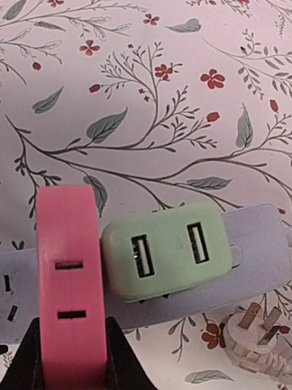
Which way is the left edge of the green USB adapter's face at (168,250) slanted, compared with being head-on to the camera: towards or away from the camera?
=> towards the camera
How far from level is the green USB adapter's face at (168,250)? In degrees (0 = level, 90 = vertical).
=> 7°
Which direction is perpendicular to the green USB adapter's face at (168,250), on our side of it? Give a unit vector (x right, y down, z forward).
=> [0.10, -0.27, -0.96]
